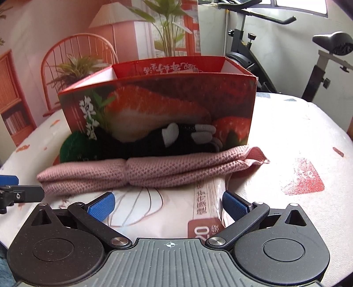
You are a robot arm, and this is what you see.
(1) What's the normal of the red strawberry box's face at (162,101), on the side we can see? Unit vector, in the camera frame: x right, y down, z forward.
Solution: [-0.12, 0.58, -0.81]
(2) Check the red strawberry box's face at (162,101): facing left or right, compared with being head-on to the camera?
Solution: left
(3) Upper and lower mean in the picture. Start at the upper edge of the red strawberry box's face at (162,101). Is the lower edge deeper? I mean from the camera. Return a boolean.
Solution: true
